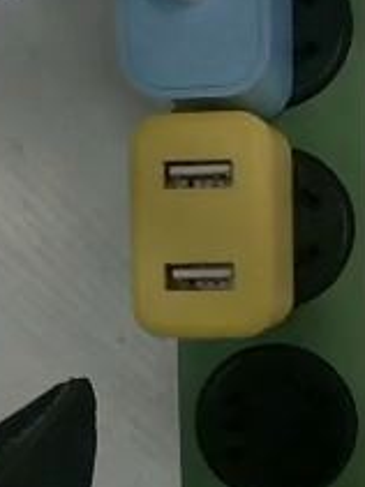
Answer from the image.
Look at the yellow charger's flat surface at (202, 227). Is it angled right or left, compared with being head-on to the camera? Left
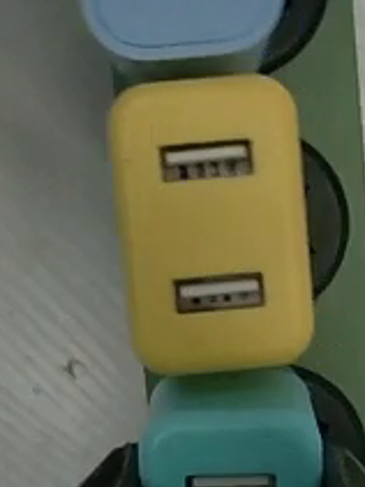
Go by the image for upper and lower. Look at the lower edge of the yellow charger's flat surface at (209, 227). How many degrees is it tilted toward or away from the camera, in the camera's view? Toward by 1°
